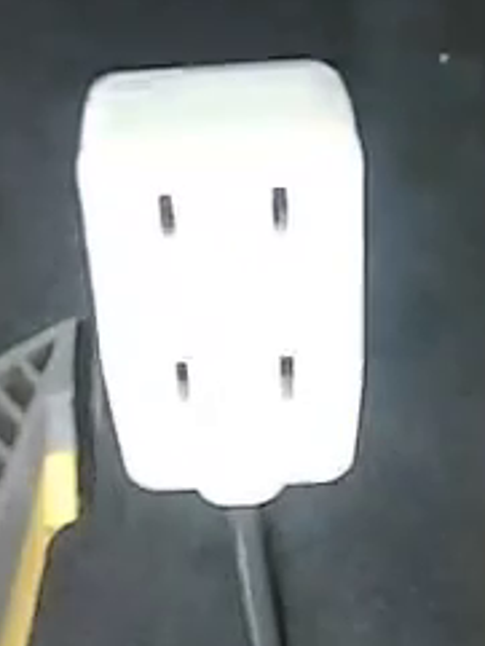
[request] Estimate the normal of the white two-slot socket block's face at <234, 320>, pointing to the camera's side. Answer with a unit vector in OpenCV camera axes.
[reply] x=0.03, y=0.56, z=-0.83
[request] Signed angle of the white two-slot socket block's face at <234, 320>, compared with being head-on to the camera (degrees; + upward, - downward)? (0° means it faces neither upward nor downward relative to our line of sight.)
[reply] -34
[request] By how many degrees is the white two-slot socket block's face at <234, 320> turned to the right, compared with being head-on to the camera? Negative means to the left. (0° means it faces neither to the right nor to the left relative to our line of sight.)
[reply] 2
